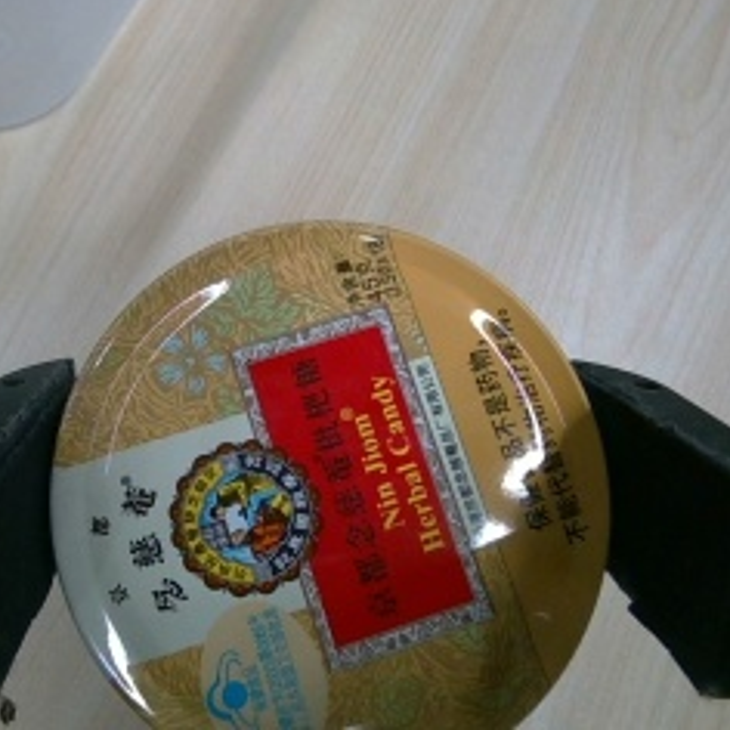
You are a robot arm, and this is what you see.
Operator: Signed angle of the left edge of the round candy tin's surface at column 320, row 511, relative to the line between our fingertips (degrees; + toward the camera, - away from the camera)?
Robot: 2
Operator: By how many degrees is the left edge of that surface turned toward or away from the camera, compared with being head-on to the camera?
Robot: 7 degrees toward the camera.
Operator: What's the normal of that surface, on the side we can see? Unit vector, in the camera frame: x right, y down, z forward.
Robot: (0.18, -0.11, -0.98)
